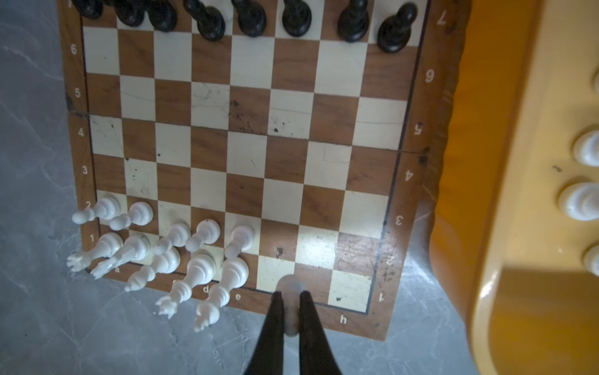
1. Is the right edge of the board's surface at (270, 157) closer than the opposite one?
yes
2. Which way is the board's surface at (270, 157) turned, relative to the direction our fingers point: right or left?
left
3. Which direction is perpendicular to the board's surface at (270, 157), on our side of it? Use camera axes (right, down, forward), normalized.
x=-0.12, y=0.21, z=-0.97
